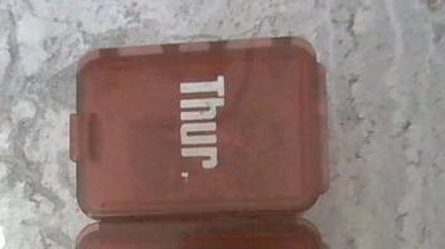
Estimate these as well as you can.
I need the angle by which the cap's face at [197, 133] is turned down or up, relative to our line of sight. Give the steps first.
Normal (right, down, forward): [0.01, -0.27, -0.96]
Result: Up by 15°

